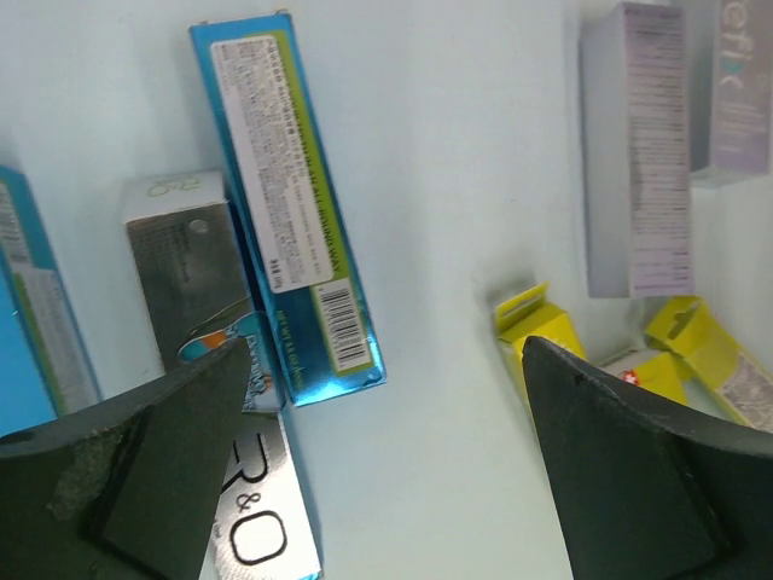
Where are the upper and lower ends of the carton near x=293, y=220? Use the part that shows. x=238, y=18 and x=342, y=395
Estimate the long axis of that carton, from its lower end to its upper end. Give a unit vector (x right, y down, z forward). x=-0.26, y=-0.96, z=-0.06
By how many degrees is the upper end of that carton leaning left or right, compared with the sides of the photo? left by 15°
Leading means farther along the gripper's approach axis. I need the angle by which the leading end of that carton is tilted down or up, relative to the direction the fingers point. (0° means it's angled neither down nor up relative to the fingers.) up by 44°
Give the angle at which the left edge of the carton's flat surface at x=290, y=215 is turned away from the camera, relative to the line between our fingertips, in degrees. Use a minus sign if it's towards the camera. -12
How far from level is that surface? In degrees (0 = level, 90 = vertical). 1°
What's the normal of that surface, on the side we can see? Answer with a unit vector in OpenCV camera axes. x=0.20, y=0.00, z=-0.98
